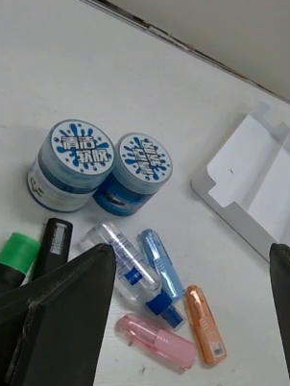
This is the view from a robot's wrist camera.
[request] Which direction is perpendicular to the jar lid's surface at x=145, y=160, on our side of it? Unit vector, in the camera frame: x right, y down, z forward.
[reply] x=0.47, y=-0.50, z=-0.73
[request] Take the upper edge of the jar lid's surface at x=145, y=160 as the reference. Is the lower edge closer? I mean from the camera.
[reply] yes
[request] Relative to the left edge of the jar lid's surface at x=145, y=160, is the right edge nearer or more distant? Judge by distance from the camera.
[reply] more distant
